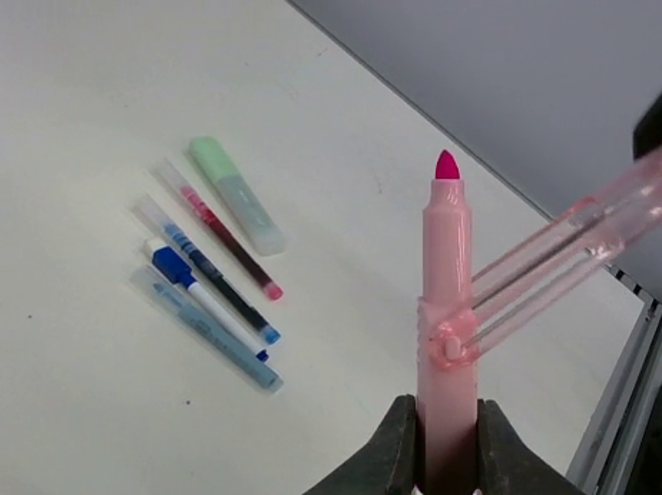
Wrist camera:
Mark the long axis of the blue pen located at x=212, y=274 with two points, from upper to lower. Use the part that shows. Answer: x=141, y=199 and x=276, y=342
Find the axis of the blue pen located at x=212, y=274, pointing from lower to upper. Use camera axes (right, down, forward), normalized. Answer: x=-0.65, y=-0.68, z=0.34
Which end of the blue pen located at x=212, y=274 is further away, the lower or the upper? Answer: The upper end
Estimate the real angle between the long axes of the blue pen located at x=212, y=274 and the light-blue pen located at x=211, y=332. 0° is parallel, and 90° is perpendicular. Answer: 8 deg
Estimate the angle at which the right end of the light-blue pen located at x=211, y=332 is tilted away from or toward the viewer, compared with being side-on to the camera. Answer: 22 deg toward the viewer
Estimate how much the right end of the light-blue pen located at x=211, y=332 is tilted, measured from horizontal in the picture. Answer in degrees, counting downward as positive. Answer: 39
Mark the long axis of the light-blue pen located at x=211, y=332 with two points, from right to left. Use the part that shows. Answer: x=279, y=387 and x=137, y=271
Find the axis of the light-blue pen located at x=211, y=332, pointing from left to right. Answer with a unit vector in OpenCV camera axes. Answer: x=0.75, y=0.59, z=-0.31
